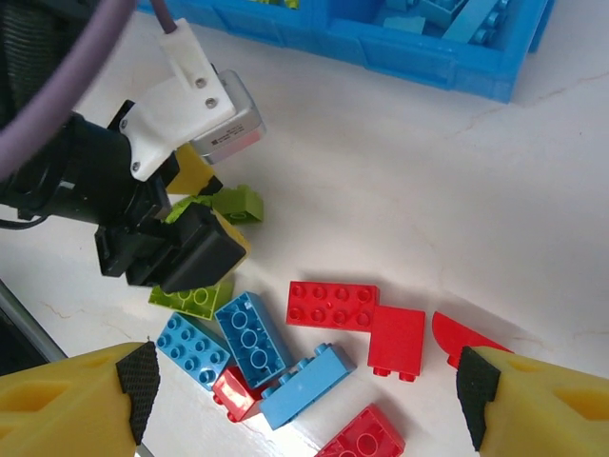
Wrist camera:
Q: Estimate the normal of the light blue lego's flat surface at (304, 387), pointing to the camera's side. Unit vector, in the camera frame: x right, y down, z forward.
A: [-0.29, -0.25, -0.92]
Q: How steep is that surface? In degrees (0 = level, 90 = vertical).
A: 2 degrees
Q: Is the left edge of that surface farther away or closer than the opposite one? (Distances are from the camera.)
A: Farther away
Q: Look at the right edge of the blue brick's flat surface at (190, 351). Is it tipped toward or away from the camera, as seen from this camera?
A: Toward
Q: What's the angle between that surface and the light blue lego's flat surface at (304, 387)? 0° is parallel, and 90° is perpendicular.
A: 3 degrees
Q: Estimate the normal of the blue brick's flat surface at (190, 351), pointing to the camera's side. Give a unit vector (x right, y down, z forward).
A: [-0.32, -0.29, -0.90]
